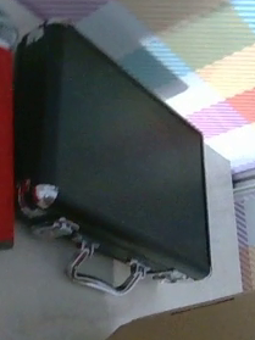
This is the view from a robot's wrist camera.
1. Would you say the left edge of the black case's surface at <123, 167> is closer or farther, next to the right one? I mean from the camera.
Closer.
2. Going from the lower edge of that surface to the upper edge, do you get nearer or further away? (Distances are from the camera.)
Further away.
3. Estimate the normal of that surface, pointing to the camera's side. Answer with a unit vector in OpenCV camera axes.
(0.82, -0.25, -0.51)
